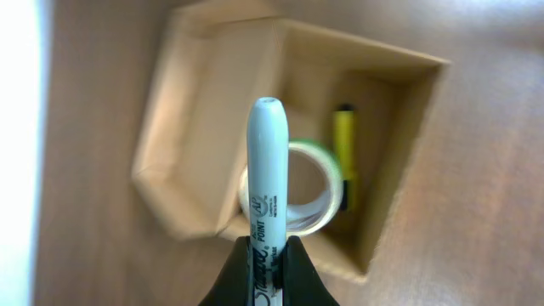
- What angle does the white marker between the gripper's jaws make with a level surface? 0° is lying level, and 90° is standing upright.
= 12°
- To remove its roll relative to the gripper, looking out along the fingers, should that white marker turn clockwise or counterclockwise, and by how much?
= 0°
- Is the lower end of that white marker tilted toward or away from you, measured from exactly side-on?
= away
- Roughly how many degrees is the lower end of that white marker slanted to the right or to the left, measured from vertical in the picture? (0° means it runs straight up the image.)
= 0°
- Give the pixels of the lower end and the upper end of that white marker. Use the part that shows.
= (x=268, y=305) and (x=268, y=98)
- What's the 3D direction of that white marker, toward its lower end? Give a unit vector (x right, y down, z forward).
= x=0.00, y=0.96, z=0.29
